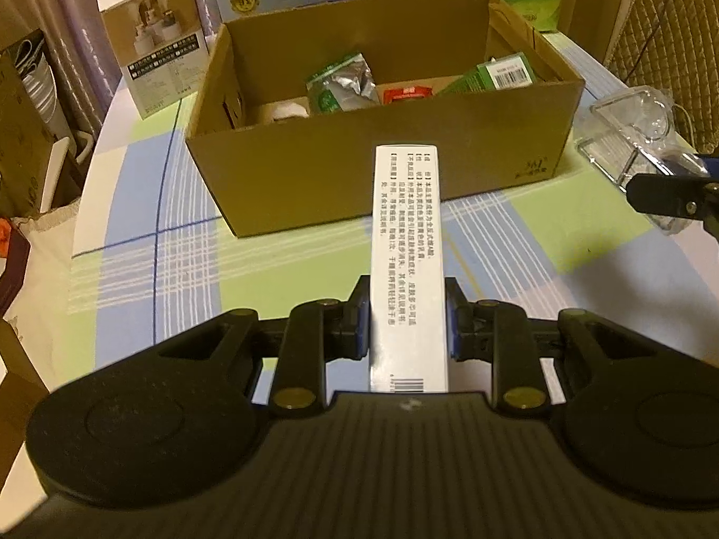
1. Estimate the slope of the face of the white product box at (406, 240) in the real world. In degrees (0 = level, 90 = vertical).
8°
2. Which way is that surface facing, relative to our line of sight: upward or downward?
up
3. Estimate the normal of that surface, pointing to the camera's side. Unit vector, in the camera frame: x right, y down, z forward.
x=-0.09, y=-0.36, z=-0.93
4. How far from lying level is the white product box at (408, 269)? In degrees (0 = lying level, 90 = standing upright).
9°
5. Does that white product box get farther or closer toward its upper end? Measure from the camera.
farther
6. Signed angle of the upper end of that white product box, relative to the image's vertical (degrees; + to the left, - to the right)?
1
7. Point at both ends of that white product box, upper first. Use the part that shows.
(407, 145) and (409, 393)
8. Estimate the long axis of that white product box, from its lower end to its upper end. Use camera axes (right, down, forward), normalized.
x=0.04, y=-0.94, z=0.34
